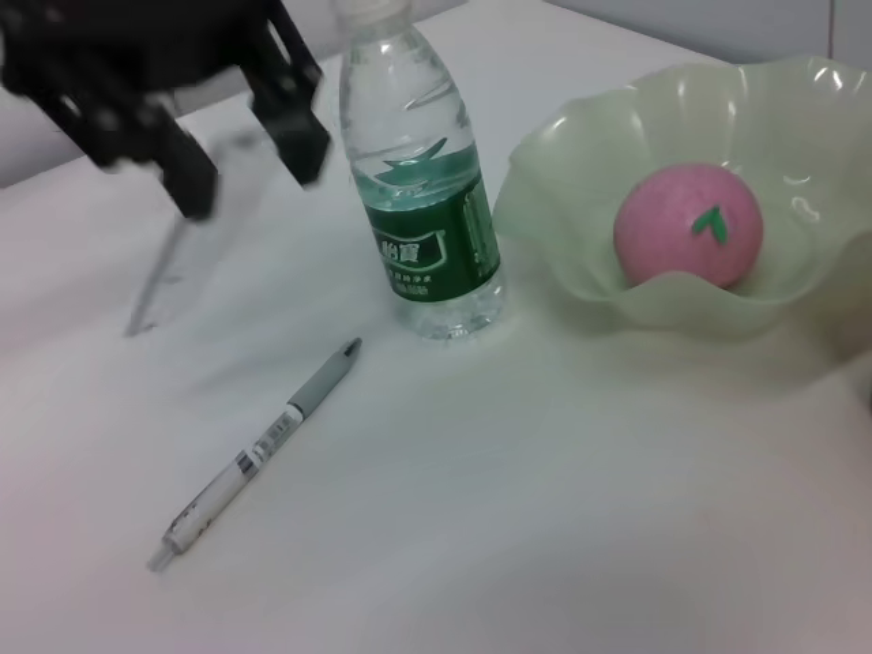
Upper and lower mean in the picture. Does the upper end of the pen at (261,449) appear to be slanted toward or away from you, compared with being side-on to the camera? Away
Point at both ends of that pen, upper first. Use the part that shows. (362,341) and (149,569)
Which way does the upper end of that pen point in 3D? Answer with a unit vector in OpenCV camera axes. x=0.53, y=-0.62, z=0.58
